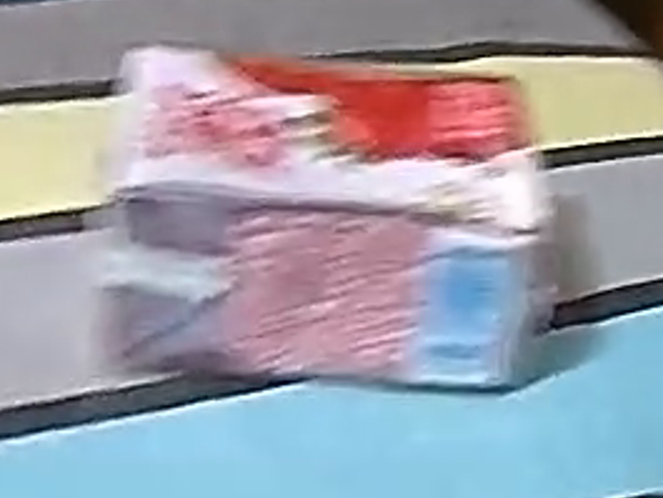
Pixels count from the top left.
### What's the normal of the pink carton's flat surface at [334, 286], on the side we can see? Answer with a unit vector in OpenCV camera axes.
x=0.05, y=0.50, z=-0.87

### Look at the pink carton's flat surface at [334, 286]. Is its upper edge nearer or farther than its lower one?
Nearer.

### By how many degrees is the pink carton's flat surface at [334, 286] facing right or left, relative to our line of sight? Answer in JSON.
{"direction": "right", "degrees": 4}

